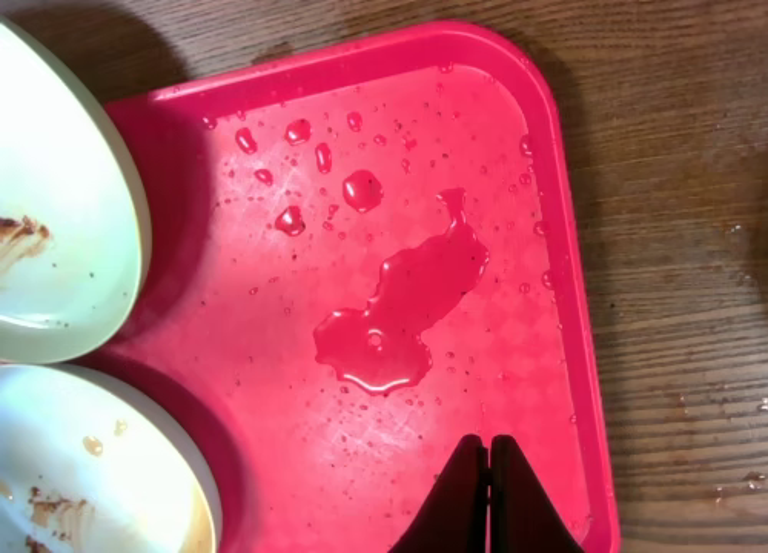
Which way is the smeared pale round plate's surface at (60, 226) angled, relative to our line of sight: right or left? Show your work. Normal (right, down, forward): x=-0.28, y=0.35, z=-0.89
Result: left
